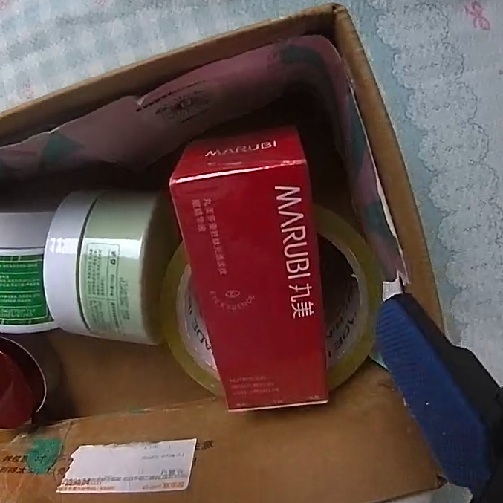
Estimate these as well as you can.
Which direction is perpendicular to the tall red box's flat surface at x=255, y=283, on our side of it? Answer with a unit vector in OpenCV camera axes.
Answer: (-0.03, 0.49, -0.87)
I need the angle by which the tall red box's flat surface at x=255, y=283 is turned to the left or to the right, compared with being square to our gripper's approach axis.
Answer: 10° left.
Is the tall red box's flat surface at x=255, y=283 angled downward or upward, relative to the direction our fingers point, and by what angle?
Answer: 4° down.
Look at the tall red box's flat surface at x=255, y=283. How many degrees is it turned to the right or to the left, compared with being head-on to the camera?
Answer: 2° left.
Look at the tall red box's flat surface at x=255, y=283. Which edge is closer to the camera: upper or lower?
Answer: Upper.
